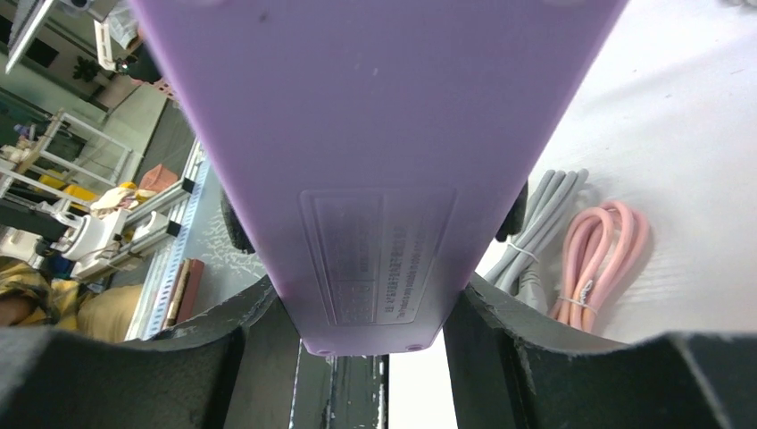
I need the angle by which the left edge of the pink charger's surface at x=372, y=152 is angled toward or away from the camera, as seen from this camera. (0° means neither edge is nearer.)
toward by 4°
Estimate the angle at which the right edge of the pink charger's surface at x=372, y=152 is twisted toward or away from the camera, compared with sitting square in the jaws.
away by 3°
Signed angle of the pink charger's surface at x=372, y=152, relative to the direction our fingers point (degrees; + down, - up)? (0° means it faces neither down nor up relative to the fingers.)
3
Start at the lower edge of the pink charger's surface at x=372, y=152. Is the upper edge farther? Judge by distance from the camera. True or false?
false
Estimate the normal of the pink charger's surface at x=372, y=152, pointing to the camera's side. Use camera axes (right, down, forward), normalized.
[0.06, 0.80, -0.59]
